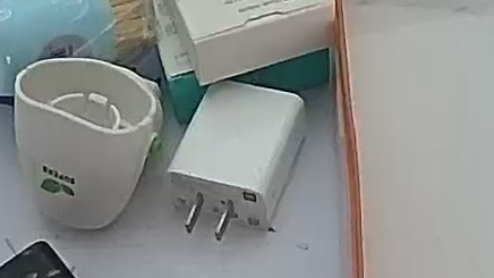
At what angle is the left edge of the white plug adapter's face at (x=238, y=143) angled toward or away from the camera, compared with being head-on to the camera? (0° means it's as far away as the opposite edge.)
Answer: 2 deg away from the camera
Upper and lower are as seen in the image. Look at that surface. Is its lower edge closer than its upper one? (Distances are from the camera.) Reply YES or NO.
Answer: YES
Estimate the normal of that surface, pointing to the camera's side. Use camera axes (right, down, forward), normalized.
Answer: (-0.02, -0.61, -0.79)
